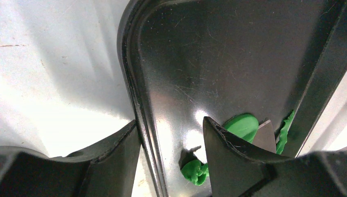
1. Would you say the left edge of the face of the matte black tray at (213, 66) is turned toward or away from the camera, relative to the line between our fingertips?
Toward the camera
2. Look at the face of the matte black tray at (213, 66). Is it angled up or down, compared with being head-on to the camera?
Down
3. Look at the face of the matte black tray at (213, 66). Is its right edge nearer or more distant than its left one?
More distant
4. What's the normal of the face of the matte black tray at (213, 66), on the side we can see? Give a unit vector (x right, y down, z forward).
(0.41, 0.51, -0.76)
